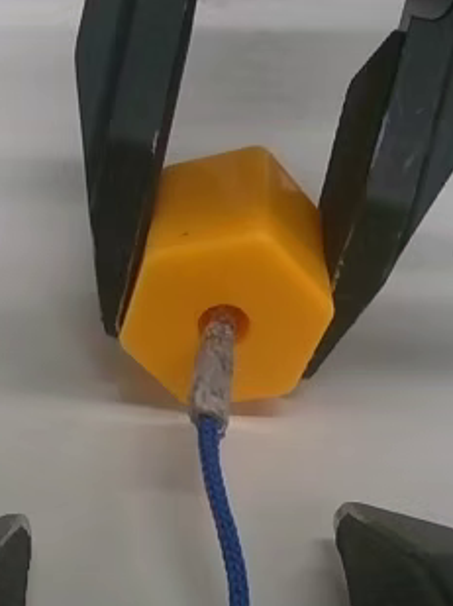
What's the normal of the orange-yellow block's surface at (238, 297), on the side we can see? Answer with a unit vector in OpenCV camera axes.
x=-0.05, y=0.60, z=-0.80
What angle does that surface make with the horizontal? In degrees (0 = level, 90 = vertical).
88°
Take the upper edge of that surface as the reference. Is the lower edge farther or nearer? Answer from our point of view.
Farther
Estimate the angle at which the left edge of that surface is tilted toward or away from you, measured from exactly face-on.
Away from me by 3°
